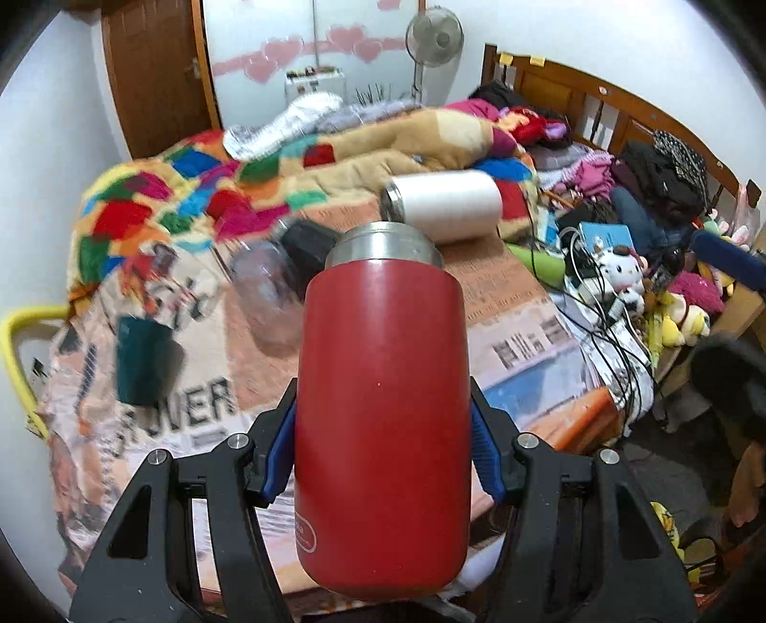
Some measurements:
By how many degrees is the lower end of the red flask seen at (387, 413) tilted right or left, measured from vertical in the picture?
1 degree right.
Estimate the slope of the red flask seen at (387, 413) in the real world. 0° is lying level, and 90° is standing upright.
13 degrees.
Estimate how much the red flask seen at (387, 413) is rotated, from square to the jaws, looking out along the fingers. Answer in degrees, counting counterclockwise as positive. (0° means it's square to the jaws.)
1
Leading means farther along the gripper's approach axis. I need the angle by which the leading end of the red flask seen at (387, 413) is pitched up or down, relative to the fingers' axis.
53 degrees up.
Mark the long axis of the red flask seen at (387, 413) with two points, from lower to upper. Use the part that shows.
(389, 599) and (385, 222)
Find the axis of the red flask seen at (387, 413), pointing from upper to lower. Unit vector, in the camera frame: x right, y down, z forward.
(0.01, 0.93, -0.36)
